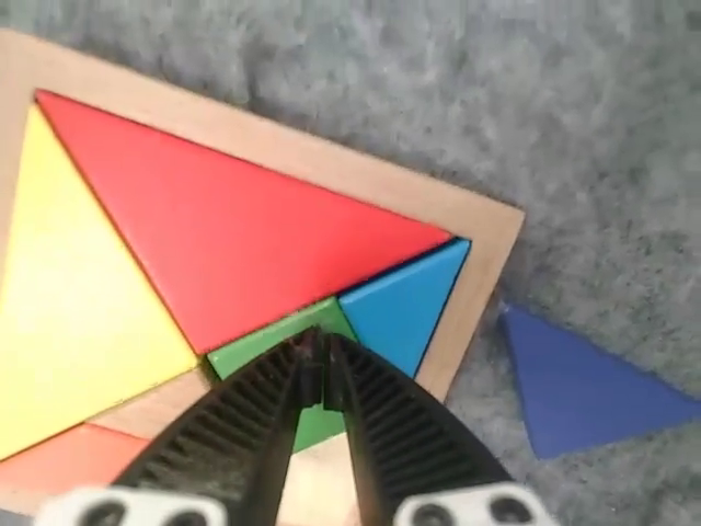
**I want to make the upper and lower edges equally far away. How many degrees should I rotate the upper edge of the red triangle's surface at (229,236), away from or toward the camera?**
turn it 15 deg away from the camera

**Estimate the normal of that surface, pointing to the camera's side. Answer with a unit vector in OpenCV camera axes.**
x=0.04, y=0.30, z=-0.95

